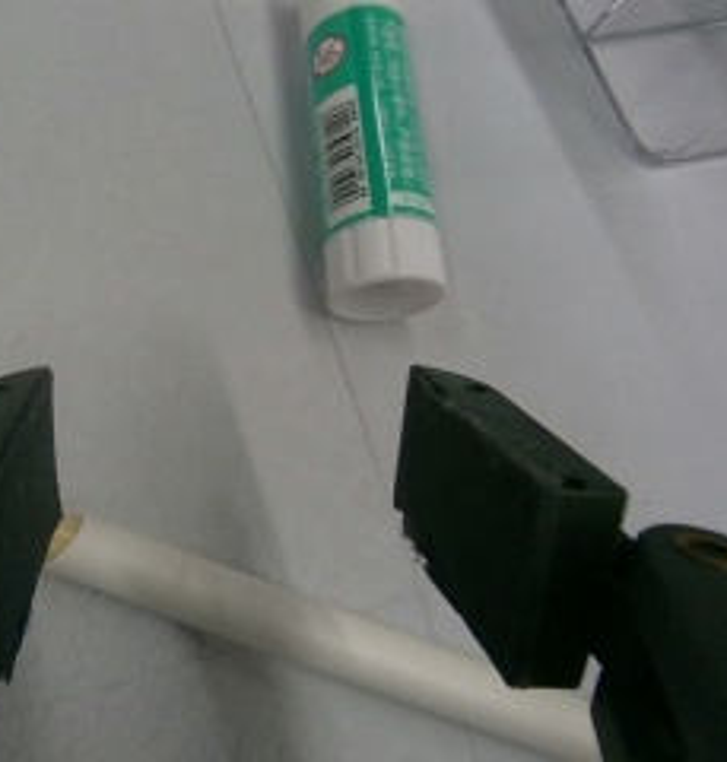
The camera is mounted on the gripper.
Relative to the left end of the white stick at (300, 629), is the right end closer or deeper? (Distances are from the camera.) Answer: deeper
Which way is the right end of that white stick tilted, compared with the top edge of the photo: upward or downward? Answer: down
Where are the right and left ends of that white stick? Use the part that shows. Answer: (600, 741) and (56, 539)
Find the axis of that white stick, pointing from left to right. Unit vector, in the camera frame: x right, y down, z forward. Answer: [0.90, 0.35, 0.26]
